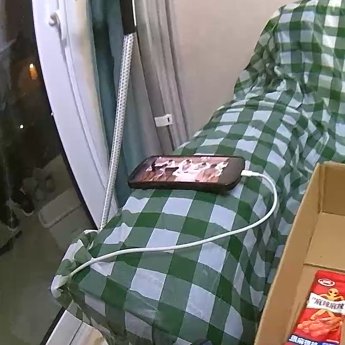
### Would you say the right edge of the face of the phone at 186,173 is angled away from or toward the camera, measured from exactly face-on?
Toward.

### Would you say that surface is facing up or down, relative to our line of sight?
Up.

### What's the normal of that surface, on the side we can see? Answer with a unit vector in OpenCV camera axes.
(-0.19, -0.86, -0.48)

